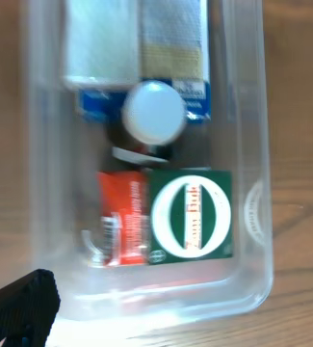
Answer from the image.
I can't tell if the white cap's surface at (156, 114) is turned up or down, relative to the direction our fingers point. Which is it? Up.
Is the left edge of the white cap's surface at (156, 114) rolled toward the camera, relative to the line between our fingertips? Yes.
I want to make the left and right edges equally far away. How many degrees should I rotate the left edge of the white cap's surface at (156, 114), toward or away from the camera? Turn it away from the camera by 7°.
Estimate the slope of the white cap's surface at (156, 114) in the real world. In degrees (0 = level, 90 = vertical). 4°.
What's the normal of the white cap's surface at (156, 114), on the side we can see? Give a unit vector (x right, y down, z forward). (0.11, 0.02, -0.99)
